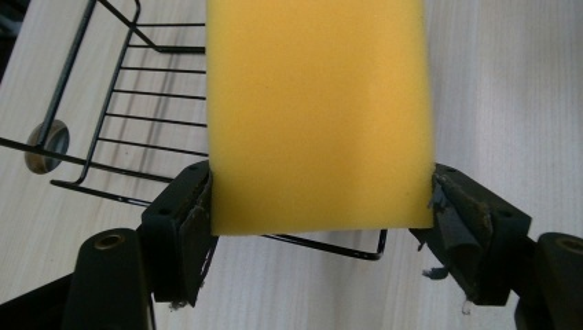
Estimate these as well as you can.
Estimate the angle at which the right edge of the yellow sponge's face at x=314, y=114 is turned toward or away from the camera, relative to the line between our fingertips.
1° toward.

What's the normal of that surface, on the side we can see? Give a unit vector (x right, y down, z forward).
(-0.02, -0.03, -1.00)

